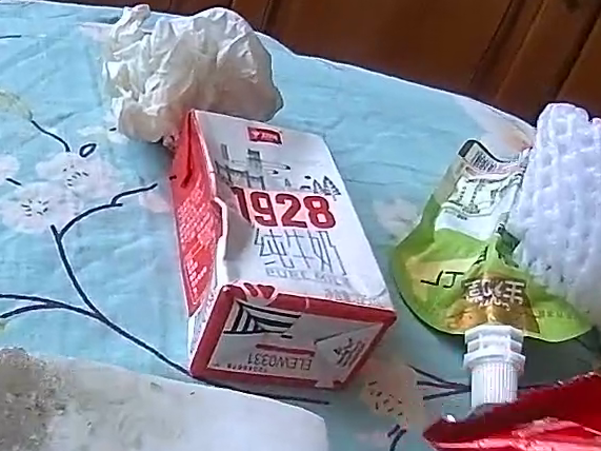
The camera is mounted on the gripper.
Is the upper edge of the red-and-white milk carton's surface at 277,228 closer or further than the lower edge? further
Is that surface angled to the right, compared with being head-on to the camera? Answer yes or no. yes
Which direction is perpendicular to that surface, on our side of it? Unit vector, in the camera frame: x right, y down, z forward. [0.32, -0.76, -0.57]
